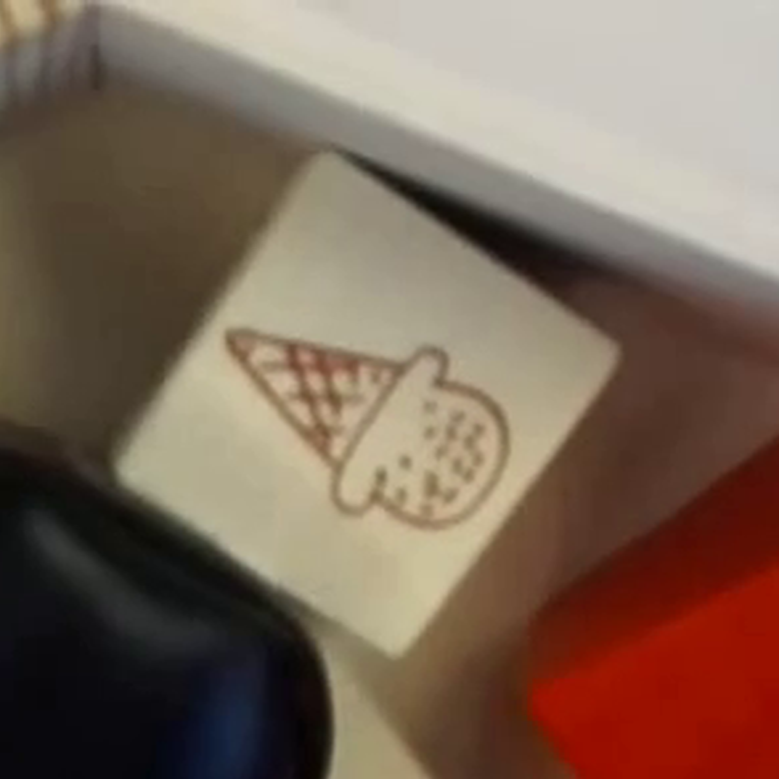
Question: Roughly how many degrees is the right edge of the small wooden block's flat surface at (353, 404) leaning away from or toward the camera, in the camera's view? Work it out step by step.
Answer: Normal (right, down, forward): [0.15, 0.07, -0.99]
Result: 8 degrees away from the camera.

